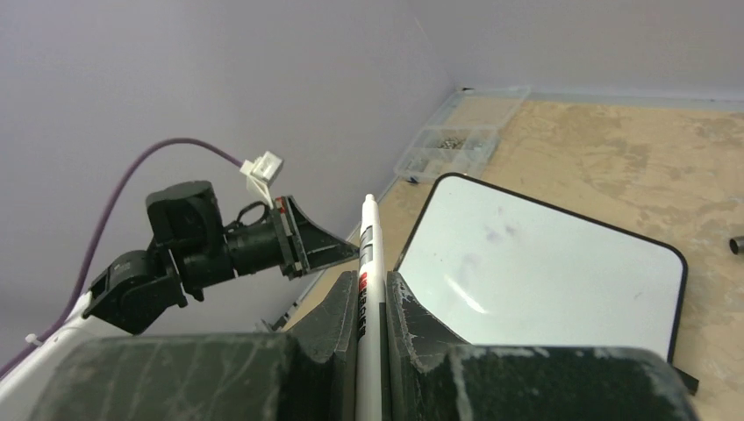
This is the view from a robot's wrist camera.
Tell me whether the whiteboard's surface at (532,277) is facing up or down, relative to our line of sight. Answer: Up.
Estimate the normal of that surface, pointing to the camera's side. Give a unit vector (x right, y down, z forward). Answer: (-0.12, -0.43, -0.89)
